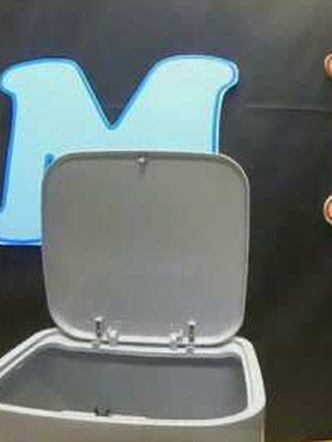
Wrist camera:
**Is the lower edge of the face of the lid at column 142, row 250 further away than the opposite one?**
Yes.

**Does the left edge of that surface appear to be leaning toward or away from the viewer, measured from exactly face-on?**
Away.

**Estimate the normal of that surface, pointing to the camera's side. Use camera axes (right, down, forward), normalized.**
x=-0.13, y=0.15, z=-0.98

